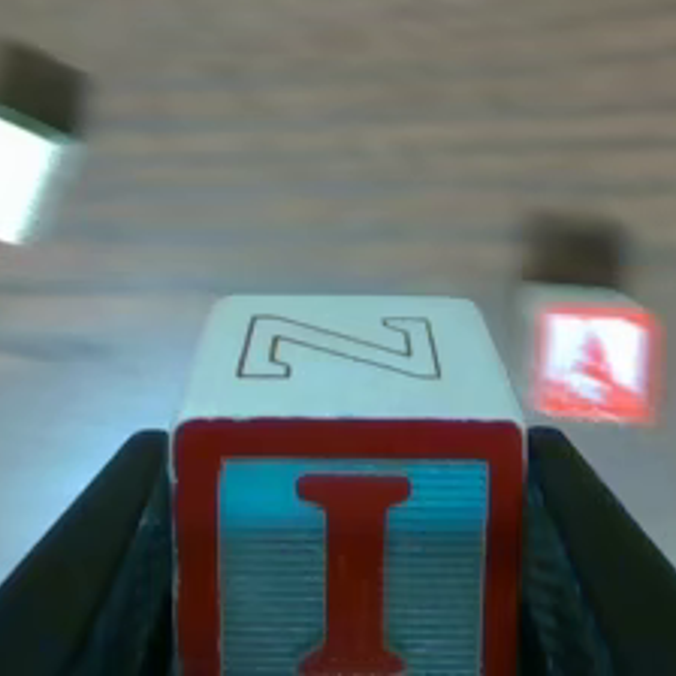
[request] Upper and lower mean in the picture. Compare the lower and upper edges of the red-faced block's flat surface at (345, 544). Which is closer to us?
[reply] The upper edge
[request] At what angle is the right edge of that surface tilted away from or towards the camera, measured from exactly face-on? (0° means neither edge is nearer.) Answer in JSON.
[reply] {"direction": "away", "degrees": 2}
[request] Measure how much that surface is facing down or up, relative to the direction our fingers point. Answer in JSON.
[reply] {"direction": "up", "degrees": 23}
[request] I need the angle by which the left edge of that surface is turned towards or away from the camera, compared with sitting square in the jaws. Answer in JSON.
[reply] {"direction": "towards", "degrees": 1}
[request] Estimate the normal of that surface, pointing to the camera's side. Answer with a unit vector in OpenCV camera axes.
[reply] x=0.03, y=0.26, z=-0.97
